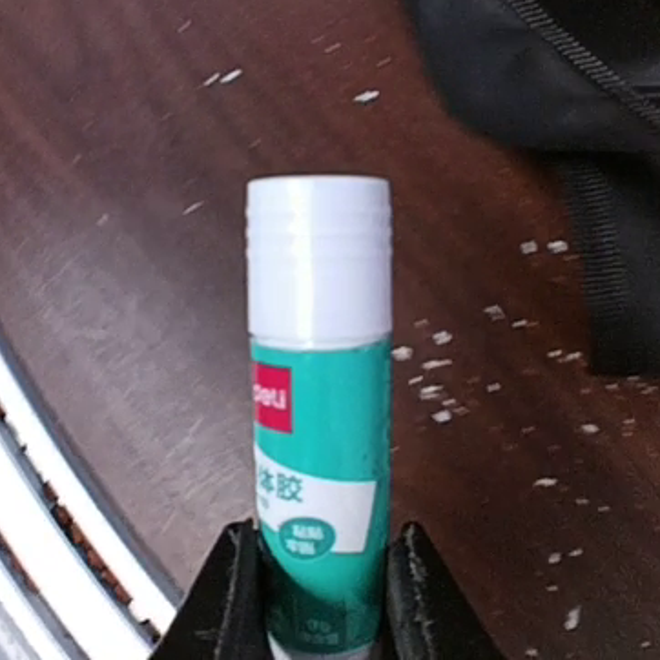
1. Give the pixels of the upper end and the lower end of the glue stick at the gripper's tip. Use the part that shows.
[318, 177] and [325, 659]
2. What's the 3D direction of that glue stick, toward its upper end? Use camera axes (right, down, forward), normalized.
x=-0.01, y=-0.99, z=-0.17
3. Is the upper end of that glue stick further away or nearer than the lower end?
Nearer
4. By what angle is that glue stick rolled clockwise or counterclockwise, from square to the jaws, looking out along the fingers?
0 degrees
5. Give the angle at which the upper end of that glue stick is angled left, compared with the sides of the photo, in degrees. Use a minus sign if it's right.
1
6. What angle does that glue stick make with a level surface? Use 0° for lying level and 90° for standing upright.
17 degrees
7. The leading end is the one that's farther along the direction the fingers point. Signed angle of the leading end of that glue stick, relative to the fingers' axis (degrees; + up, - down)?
66
